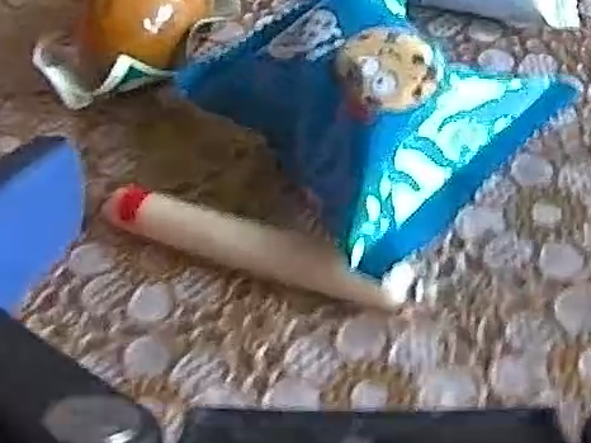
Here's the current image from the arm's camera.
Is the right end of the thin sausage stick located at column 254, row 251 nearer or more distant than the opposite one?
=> nearer
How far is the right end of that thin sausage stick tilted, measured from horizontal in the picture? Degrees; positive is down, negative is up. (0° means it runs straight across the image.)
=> 19
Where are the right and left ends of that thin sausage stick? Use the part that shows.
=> column 407, row 300 and column 103, row 196
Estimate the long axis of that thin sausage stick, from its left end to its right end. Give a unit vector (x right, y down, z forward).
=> (0.90, 0.29, -0.33)
